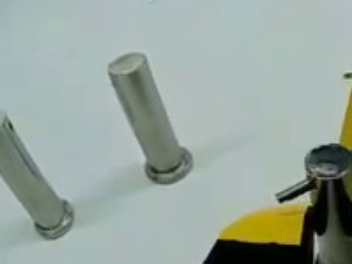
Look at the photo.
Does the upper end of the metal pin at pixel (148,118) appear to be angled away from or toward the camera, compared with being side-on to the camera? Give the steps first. Ends: upper (124,55); lower (177,181)
Axis, lower to upper (right, down, forward): [-0.29, -0.75, -0.59]
Result: Toward the camera.
